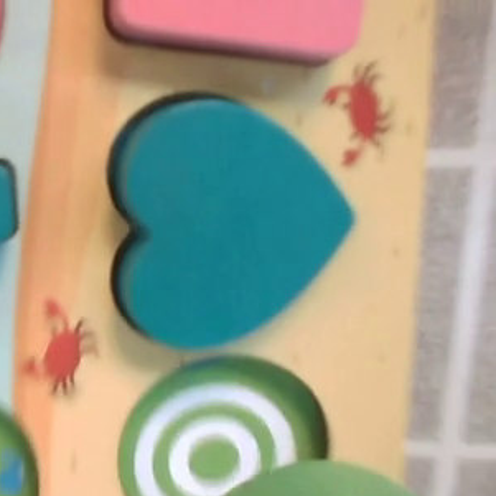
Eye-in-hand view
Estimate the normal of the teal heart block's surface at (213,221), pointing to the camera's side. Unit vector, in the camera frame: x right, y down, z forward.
x=0.23, y=0.21, z=-0.95
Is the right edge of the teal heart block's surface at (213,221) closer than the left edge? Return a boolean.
false
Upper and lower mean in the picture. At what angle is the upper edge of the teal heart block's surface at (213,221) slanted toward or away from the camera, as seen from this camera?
11° toward the camera
